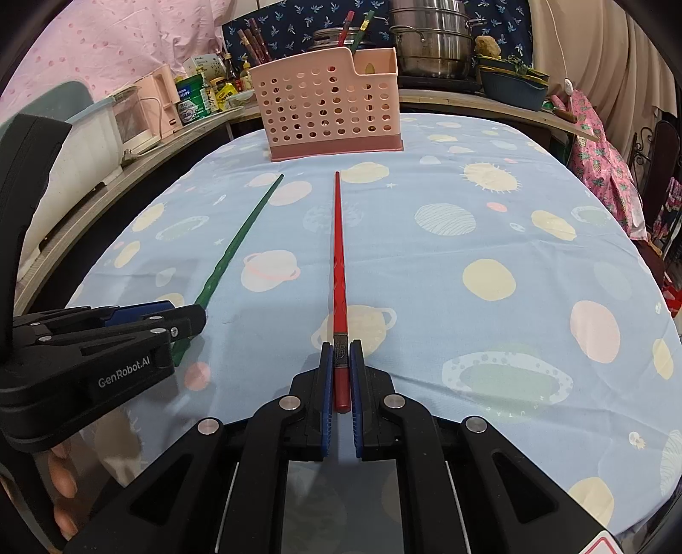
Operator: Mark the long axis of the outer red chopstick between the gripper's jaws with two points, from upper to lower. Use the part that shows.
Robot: (337, 171) and (342, 413)
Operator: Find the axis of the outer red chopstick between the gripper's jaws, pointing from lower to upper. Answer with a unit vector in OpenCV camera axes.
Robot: x=-0.02, y=-0.70, z=0.72
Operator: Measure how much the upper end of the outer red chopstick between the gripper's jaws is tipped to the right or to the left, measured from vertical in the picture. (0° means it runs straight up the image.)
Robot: 1 deg left.
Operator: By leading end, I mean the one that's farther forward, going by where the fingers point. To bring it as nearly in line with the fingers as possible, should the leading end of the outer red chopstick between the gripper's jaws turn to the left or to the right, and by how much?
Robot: Turn it 2 deg right.
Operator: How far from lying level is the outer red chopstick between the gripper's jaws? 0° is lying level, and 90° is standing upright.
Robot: 1 deg.
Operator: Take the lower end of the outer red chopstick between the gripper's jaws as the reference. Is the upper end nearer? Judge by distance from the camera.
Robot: Nope.
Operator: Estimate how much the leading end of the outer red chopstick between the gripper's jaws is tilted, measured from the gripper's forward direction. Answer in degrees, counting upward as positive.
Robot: 31
